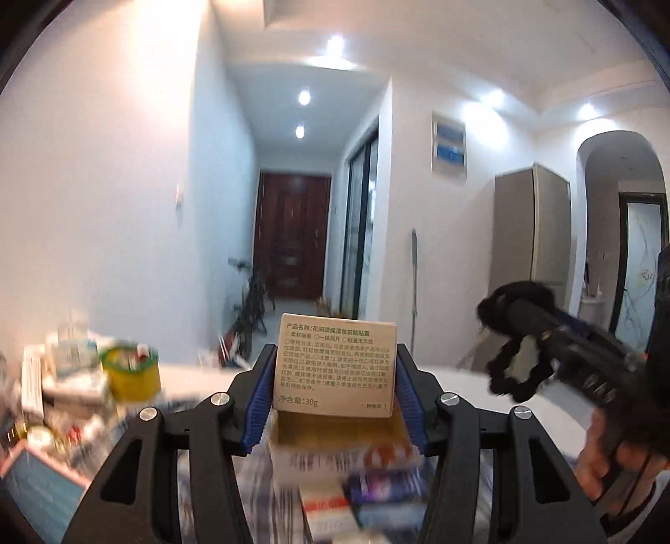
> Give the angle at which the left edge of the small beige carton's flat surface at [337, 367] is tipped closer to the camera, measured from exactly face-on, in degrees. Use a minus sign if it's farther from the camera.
4
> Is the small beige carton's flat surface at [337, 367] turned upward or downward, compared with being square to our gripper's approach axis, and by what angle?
37 degrees up.
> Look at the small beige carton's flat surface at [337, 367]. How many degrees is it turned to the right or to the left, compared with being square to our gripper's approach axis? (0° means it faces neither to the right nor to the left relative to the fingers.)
3 degrees right.
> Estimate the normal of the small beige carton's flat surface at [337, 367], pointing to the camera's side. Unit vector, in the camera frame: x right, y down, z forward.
(0.06, -0.41, -0.91)
